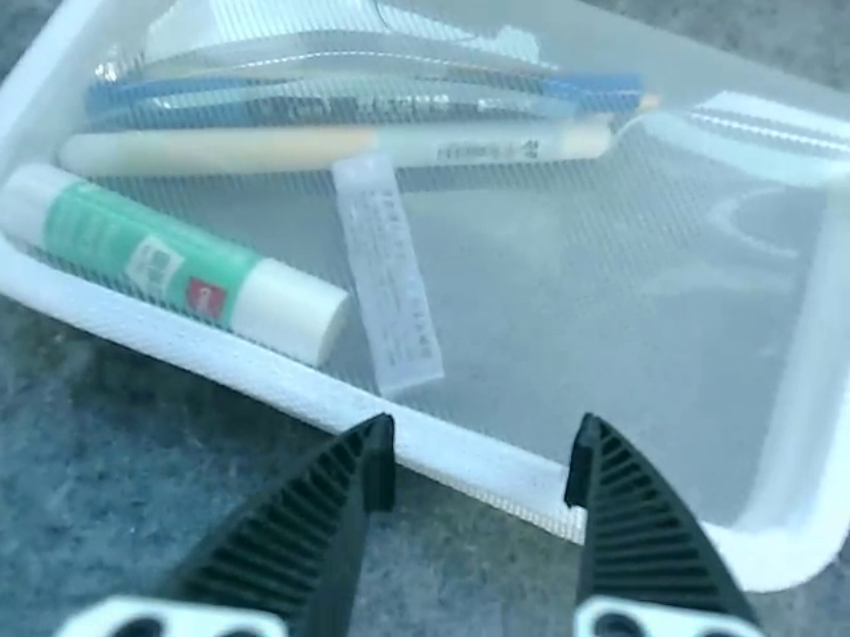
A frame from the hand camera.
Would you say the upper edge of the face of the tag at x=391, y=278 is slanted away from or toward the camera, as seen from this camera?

Away

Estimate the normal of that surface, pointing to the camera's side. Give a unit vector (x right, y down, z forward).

x=0.04, y=-0.25, z=-0.97

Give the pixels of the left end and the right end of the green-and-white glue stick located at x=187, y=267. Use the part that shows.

x=2, y=187 and x=339, y=332

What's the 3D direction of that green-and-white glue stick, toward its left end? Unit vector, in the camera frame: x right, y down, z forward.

x=-0.91, y=-0.40, z=-0.05

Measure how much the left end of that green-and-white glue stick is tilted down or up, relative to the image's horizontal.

23 degrees up

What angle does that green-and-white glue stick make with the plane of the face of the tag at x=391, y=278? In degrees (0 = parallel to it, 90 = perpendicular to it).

7 degrees

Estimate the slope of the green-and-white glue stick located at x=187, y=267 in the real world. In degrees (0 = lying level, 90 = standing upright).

7 degrees

